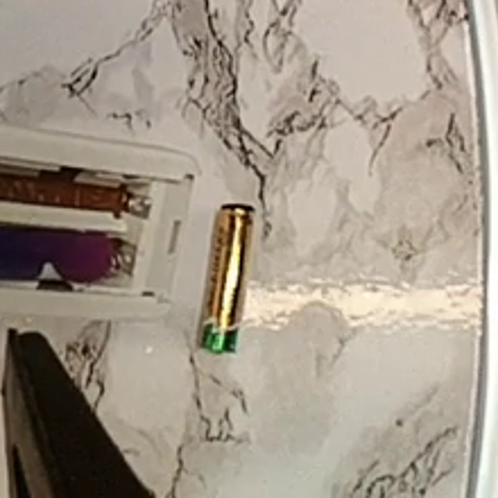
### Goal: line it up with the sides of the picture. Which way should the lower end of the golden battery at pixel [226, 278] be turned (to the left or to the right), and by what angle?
turn it right by 6°

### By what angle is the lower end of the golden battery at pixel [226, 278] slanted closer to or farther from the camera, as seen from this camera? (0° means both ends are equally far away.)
closer by 4°

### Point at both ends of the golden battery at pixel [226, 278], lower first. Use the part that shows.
[217, 352] and [233, 204]

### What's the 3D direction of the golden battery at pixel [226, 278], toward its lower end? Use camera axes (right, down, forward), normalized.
[-0.07, 0.99, -0.11]

